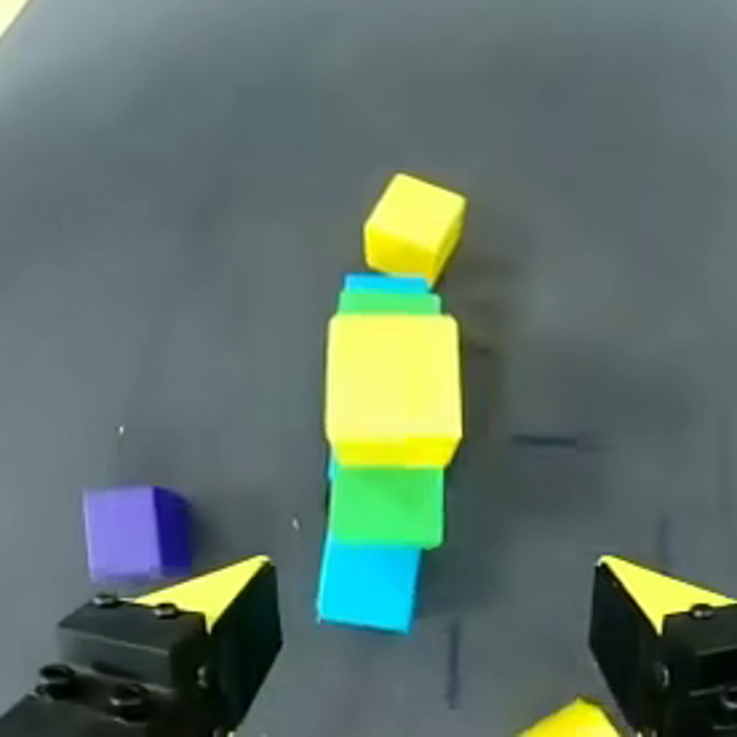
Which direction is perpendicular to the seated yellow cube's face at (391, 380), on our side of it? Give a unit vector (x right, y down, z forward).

(-0.07, -0.36, -0.93)

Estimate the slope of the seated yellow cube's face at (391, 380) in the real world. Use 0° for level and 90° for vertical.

1 degree

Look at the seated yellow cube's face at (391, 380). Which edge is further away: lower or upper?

The upper edge

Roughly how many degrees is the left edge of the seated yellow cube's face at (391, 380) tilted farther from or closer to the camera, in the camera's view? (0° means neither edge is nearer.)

2 degrees farther from the camera

